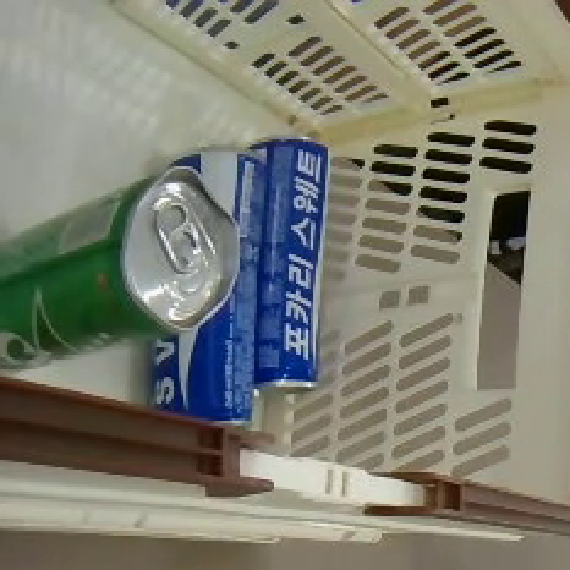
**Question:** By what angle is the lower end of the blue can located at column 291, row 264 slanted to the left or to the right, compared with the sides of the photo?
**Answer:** 4° to the left

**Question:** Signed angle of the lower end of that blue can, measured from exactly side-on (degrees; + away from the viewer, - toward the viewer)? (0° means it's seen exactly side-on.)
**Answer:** -12

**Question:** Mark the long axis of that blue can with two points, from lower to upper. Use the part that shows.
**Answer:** column 286, row 390 and column 302, row 137

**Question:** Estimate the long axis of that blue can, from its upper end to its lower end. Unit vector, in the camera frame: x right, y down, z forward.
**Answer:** [-0.02, 0.98, -0.19]

